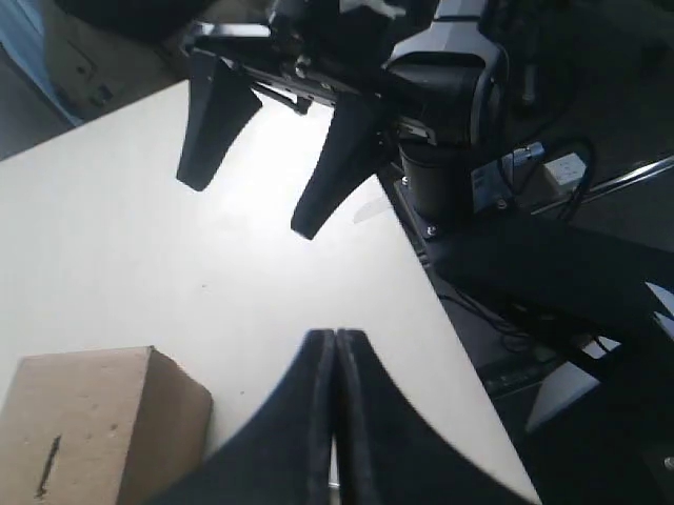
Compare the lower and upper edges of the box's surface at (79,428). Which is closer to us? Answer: The lower edge.
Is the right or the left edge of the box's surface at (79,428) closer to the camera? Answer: The right edge.
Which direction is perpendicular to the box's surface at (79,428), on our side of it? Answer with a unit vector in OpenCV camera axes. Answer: [-0.29, -0.50, -0.82]
